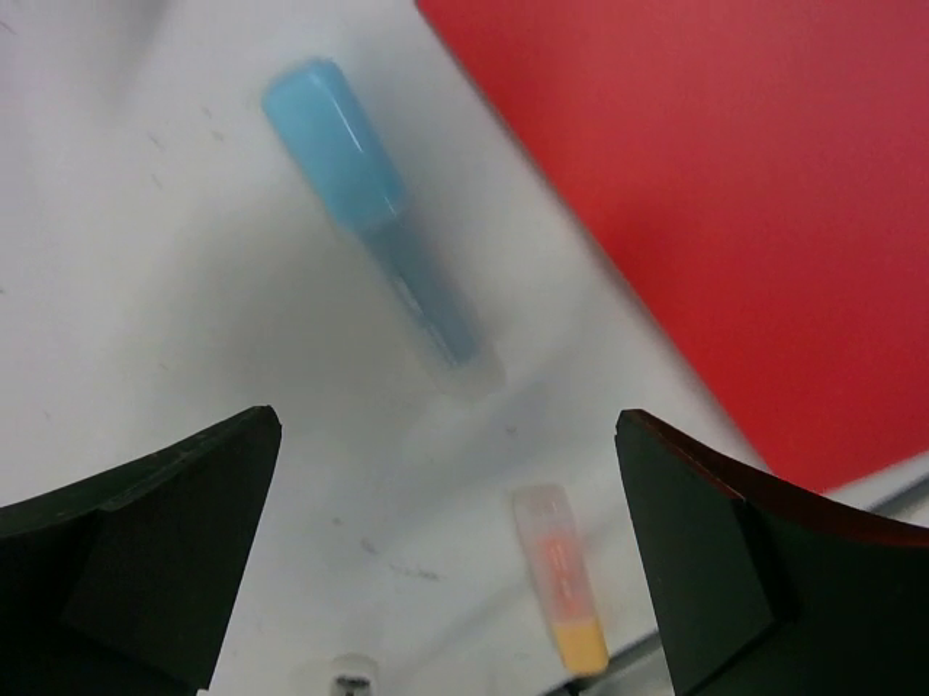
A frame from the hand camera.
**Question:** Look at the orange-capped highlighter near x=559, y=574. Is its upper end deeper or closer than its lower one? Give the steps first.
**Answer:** Ends: upper x=536, y=484; lower x=585, y=675
Axis, lower to upper (right, down, forward): (-0.26, -0.88, -0.40)
Result: Closer

